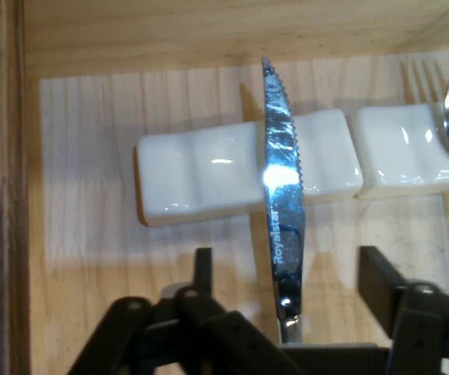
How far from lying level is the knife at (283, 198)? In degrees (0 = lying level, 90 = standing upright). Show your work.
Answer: Ends: lower (292, 342); upper (275, 56)
Axis, upper to lower (right, down, forward): (0.04, 0.99, -0.15)
Up: (0.05, -0.20, -0.98)
Result: 3°.
